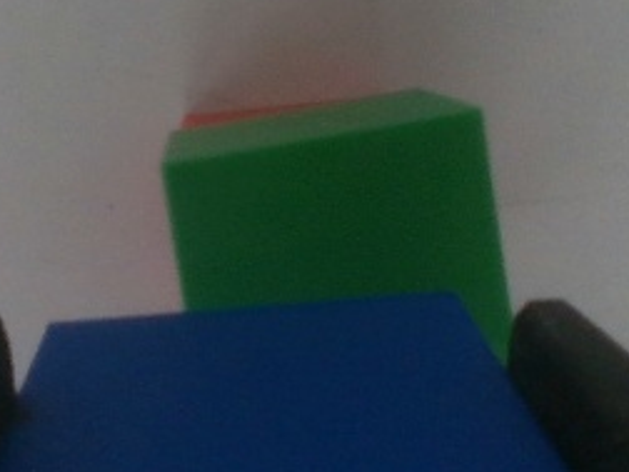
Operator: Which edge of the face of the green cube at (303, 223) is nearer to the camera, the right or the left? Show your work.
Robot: Normal (right, down, forward): x=0.15, y=0.19, z=-0.97
Result: Left
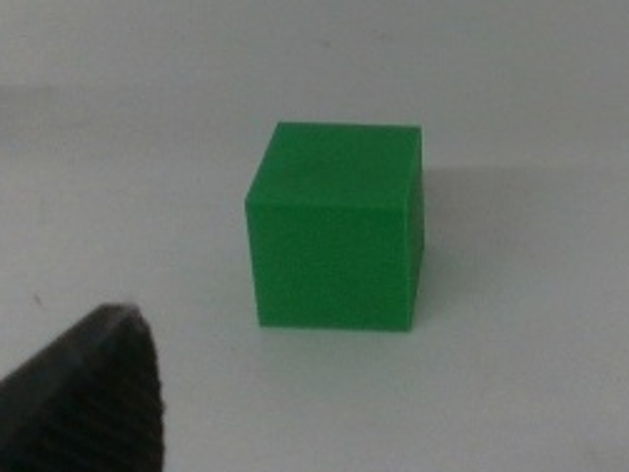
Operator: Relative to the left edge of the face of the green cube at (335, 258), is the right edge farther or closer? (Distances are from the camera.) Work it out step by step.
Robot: Normal (right, down, forward): x=-0.16, y=0.63, z=-0.76
Result: Closer
